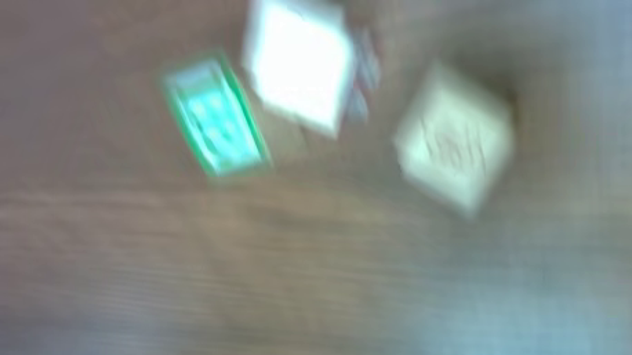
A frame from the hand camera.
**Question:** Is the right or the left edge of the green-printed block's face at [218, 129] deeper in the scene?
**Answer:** Left

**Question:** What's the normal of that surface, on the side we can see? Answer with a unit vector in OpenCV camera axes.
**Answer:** (-0.45, 0.25, -0.86)

